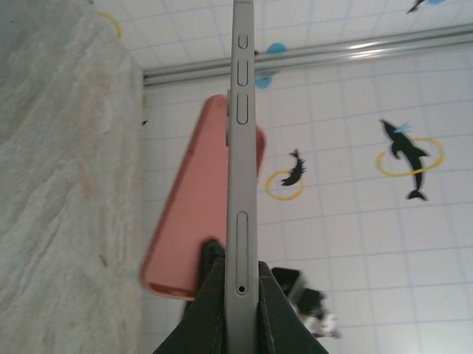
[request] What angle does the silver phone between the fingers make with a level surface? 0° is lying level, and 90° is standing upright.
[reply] 3°.
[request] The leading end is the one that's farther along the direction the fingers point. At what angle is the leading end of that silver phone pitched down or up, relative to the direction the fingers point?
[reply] Up by 40°.
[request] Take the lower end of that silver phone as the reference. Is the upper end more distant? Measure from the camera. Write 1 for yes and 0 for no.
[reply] 1
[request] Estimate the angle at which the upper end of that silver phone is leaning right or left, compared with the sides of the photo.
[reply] 0°.
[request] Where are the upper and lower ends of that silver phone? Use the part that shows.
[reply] x=241, y=0 and x=242, y=353
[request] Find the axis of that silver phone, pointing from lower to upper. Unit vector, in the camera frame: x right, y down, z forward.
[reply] x=0.00, y=-0.92, z=0.38
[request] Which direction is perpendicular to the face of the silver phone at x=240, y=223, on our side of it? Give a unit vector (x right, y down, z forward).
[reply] x=0.10, y=-0.38, z=-0.92
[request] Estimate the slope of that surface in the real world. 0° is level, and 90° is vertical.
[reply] 77°.
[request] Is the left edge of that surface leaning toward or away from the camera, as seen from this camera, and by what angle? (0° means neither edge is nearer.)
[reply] Toward the camera by 6°.
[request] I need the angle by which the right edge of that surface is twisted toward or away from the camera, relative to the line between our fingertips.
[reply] Away from the camera by 6°.
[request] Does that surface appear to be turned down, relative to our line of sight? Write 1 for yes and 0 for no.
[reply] 0
